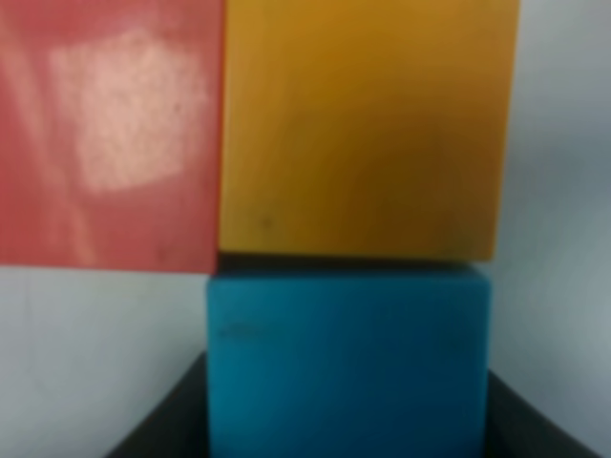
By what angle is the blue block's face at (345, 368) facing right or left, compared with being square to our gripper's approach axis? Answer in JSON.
{"direction": "right", "degrees": 3}
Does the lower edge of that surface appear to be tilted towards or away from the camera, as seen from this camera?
away
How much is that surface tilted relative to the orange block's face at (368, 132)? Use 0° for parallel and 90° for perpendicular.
5 degrees
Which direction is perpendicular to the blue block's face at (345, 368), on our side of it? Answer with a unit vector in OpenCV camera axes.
[0.05, 0.19, -0.98]
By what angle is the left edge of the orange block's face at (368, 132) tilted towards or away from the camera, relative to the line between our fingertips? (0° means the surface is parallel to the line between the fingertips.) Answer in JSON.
{"direction": "towards", "degrees": 6}
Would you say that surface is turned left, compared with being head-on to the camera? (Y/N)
N
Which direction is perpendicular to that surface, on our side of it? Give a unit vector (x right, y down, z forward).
[0.10, 0.11, -0.99]
